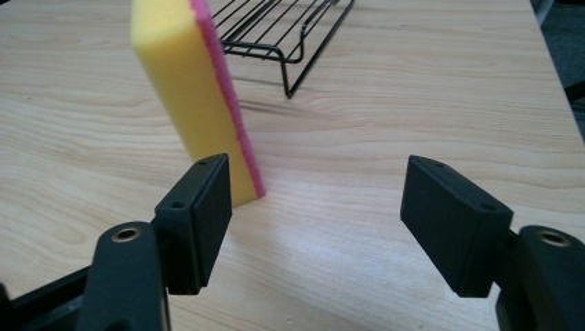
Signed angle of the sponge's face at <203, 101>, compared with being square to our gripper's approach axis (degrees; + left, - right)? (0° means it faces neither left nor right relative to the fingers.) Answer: -23
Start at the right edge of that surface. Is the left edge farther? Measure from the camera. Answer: No
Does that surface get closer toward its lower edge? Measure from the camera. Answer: No
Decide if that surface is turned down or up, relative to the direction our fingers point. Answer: Down
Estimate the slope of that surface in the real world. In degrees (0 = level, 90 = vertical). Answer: 90 deg
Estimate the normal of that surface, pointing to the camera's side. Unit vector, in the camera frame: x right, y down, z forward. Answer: [0.35, 0.68, -0.64]
